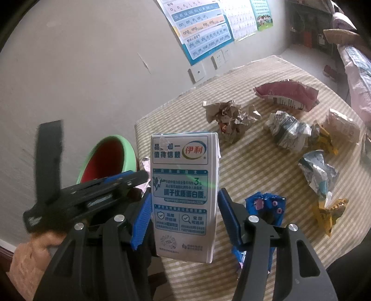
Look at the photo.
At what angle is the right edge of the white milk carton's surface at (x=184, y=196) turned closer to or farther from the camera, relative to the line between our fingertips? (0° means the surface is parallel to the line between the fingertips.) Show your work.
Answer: Normal (right, down, forward): x=-0.27, y=-0.06, z=-0.96
Line between the fingertips: x=1.00, y=0.00, z=0.00
Result: 16 degrees closer
